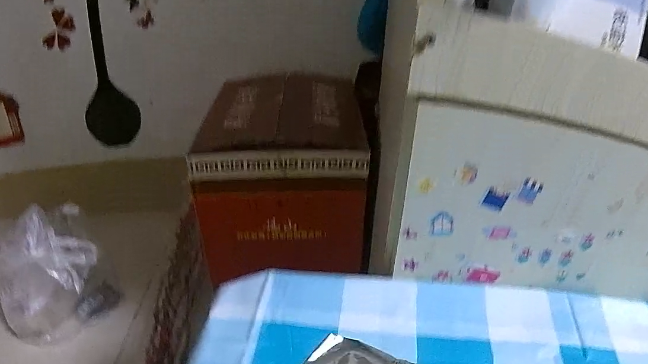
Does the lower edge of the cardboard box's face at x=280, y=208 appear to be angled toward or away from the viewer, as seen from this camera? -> Away
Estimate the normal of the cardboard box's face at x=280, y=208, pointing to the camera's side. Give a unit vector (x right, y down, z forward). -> x=0.00, y=0.46, z=-0.89
